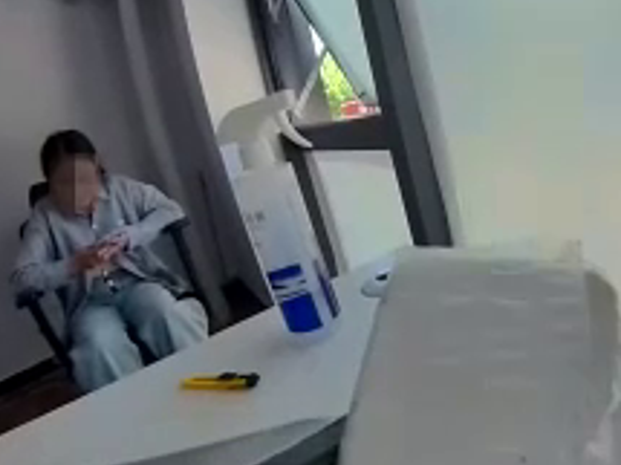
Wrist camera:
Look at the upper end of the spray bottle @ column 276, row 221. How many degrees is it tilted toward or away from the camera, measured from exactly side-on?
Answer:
Toward the camera by 6 degrees
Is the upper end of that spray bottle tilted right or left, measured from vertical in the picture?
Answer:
Left
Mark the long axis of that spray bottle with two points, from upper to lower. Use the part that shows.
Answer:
column 238, row 102 and column 319, row 335
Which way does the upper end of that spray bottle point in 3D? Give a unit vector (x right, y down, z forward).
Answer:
x=-0.32, y=-0.94, z=-0.15
